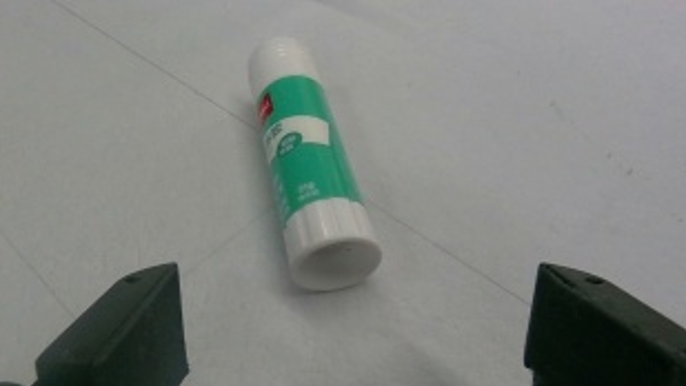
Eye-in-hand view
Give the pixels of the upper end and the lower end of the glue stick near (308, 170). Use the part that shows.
(272, 41) and (342, 288)
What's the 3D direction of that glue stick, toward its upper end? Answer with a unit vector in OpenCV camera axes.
x=-0.25, y=-0.75, z=0.61
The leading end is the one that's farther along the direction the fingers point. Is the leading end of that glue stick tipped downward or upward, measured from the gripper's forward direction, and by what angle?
41° up
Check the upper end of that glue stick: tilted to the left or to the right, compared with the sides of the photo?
left
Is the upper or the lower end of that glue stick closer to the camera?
lower
